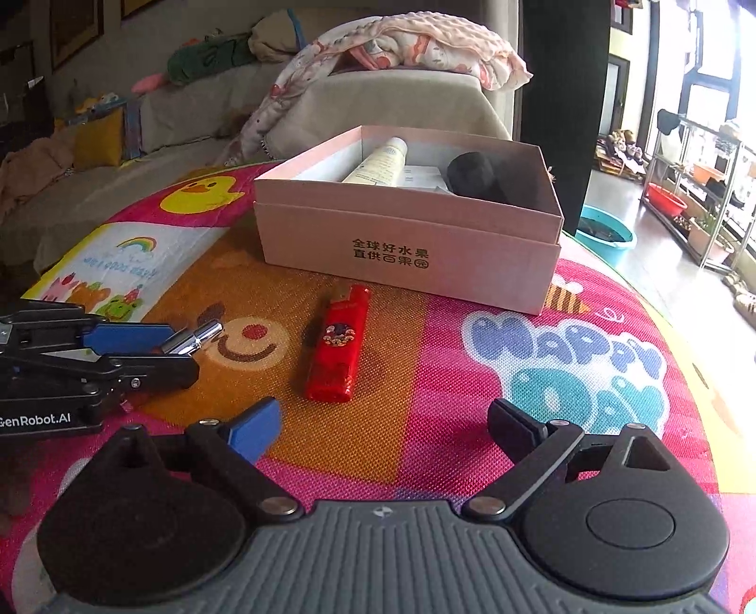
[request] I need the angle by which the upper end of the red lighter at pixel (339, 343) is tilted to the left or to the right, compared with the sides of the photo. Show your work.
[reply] Ends: upper (353, 282); lower (326, 403)
Result: 13 deg to the right.
